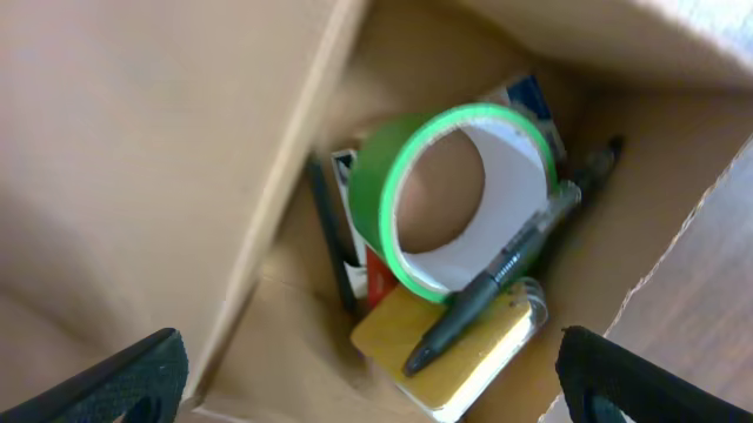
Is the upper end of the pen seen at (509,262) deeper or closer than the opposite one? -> Deeper.
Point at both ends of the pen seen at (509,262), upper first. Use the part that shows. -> (622,139) and (404,373)
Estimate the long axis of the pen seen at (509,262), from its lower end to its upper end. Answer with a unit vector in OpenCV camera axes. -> x=0.70, y=-0.71, z=0.07
